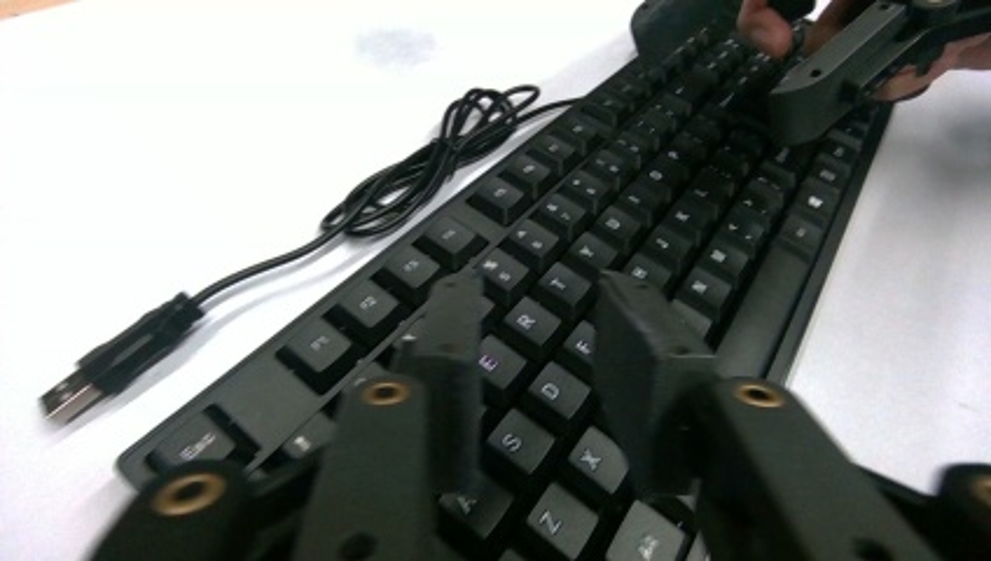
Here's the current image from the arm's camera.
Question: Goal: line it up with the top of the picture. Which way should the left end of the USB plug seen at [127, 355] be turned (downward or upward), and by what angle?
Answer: Turn it 37° upward

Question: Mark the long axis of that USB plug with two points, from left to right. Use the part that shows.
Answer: [46, 416] and [195, 303]

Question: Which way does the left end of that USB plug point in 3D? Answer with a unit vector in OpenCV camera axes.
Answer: (-0.60, 0.65, -0.47)

